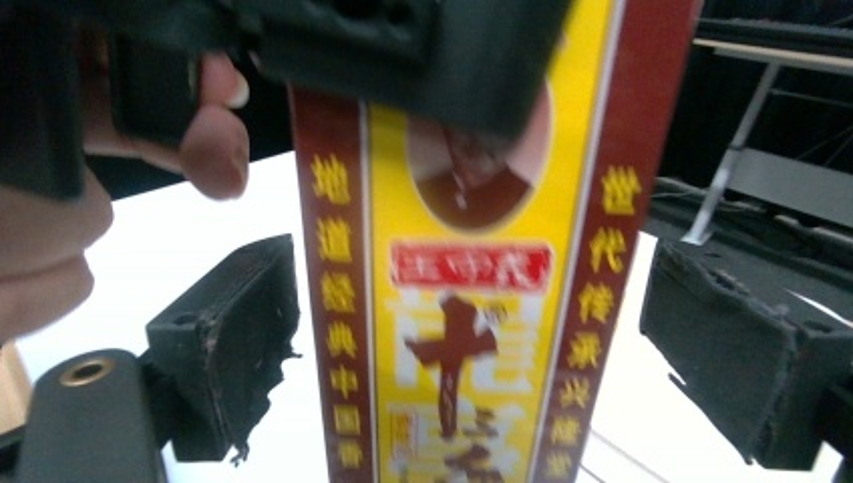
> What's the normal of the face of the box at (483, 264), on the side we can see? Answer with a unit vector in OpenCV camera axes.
[0.00, 0.42, -0.91]
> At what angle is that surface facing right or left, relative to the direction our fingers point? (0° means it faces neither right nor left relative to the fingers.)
0 deg
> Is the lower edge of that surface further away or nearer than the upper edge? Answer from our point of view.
further away
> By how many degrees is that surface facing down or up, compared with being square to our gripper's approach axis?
7 deg down
